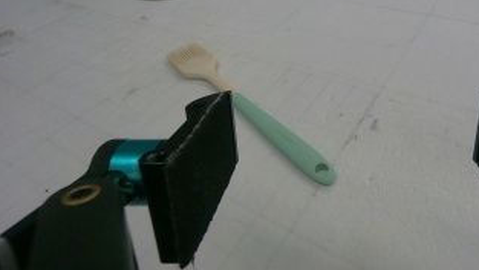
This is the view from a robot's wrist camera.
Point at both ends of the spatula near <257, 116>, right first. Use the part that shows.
<332, 182> and <177, 45>
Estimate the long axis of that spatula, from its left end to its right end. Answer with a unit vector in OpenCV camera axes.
(0.50, 0.51, -0.70)
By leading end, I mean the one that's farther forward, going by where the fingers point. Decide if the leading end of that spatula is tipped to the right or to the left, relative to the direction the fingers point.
To the left.
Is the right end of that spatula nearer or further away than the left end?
Nearer.
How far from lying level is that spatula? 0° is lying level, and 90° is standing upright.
1°.
